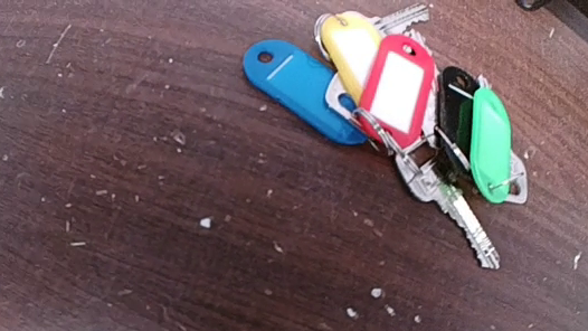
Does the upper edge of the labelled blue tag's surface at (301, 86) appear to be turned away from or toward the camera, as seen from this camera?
Away from the camera
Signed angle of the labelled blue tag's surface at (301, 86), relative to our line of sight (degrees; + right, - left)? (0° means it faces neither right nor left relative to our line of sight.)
13
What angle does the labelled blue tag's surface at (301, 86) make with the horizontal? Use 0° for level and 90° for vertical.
0 degrees
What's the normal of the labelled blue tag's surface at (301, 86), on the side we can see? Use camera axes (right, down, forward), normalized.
x=0.17, y=-0.35, z=-0.92
